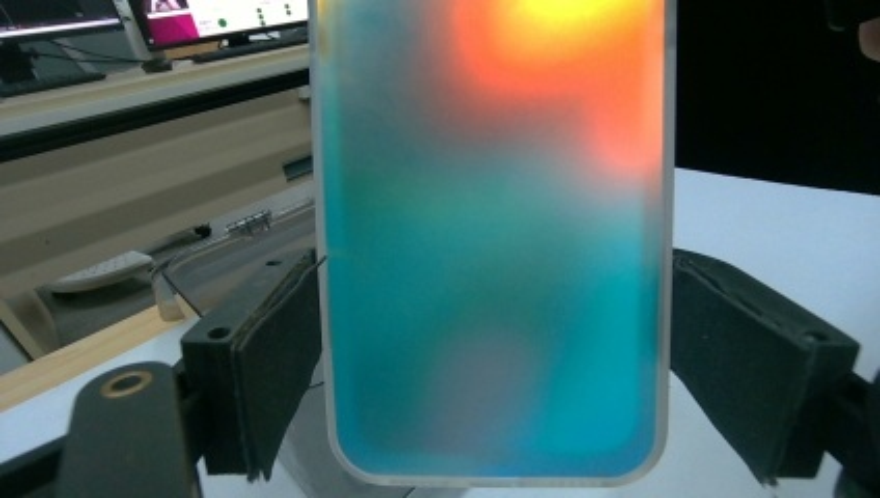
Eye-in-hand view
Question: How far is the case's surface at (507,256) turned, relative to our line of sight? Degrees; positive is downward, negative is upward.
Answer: 8

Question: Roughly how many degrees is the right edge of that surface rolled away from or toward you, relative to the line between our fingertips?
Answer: Toward me by 5°

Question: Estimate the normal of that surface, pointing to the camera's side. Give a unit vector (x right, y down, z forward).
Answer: x=-0.10, y=0.12, z=-0.99

